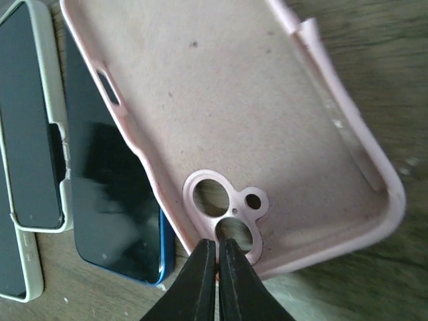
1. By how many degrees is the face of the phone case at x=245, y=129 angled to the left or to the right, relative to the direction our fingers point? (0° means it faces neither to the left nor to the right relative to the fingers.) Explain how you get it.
Normal (right, down, forward): (-0.46, 0.13, -0.88)
Fingers: (0.01, -0.42, 0.91)
Result: to the left by 28°
